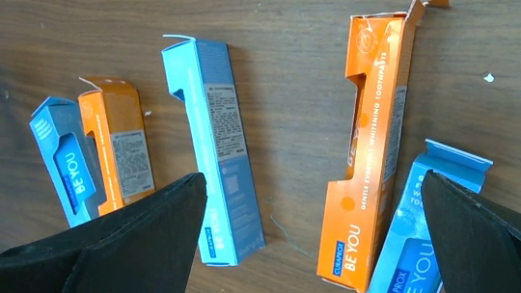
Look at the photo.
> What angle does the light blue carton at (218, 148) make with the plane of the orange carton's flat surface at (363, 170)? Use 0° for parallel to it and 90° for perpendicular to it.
1°
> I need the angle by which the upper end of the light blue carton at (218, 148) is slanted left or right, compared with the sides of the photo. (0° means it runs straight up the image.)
12° left
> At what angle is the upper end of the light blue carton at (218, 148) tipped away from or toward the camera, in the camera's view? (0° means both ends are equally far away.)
1° toward the camera
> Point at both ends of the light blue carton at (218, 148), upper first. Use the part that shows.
(193, 32) and (243, 262)
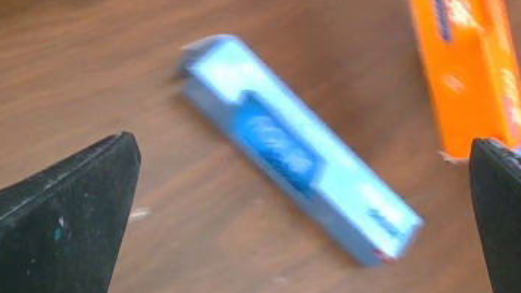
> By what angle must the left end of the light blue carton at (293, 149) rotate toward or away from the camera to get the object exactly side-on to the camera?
turn it 3° away from the camera
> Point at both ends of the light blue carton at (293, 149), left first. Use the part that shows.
(189, 46) and (400, 256)
